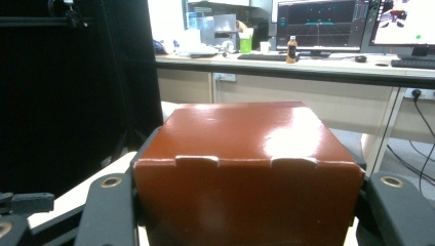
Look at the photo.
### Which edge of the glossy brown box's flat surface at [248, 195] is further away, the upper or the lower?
lower

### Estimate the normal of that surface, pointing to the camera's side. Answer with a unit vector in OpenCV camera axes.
x=-0.07, y=0.33, z=-0.94

